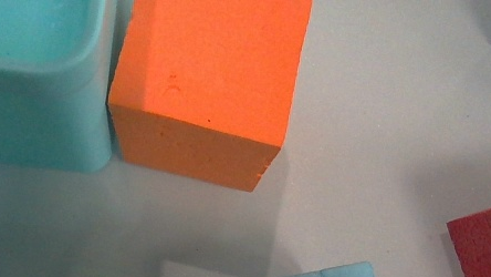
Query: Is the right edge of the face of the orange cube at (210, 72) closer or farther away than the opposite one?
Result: Farther away
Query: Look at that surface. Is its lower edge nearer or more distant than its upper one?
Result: Nearer
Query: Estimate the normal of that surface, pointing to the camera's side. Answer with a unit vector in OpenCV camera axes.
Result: (0.20, -0.38, -0.90)
